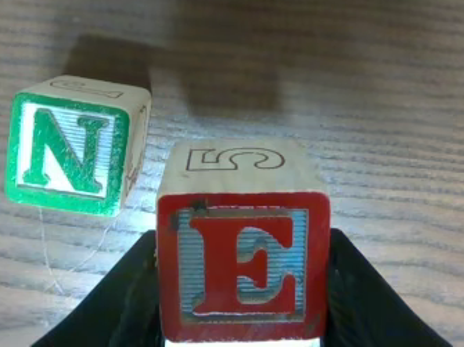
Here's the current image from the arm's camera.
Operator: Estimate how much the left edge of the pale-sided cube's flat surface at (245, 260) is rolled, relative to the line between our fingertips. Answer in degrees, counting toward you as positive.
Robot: 2
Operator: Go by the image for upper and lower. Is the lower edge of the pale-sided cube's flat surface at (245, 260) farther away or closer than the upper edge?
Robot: farther away
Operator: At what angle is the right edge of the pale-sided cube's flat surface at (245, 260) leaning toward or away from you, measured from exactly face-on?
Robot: 4° away
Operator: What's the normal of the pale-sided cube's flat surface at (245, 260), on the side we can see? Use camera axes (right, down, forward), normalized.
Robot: x=0.03, y=0.32, z=-0.95
